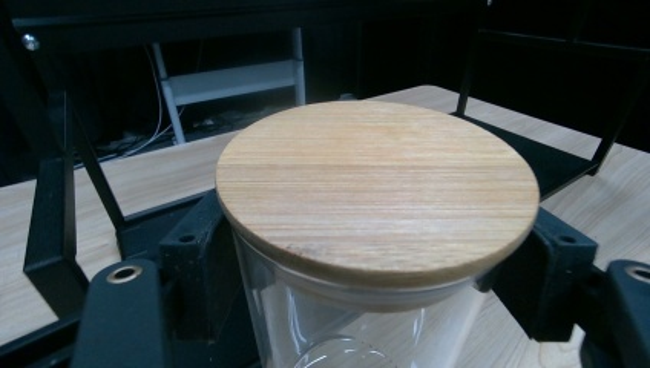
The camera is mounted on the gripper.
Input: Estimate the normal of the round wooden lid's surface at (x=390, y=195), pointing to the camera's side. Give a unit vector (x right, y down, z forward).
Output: (0.01, -0.81, -0.59)
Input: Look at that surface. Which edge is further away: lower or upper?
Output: the upper edge
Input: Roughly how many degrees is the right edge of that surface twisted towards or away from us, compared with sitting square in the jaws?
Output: away from us by 1 degree
